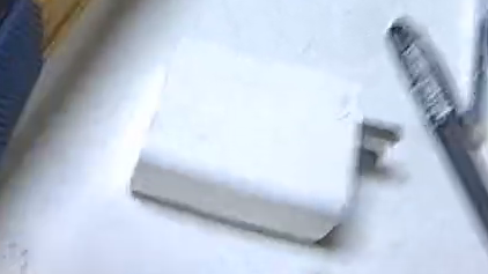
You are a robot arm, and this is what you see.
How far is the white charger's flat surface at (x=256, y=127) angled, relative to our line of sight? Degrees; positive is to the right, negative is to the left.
13
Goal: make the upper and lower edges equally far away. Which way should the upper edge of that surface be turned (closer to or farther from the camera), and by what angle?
Turn it closer to the camera by 26°
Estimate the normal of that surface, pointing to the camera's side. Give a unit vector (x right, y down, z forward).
[0.18, -0.42, -0.89]
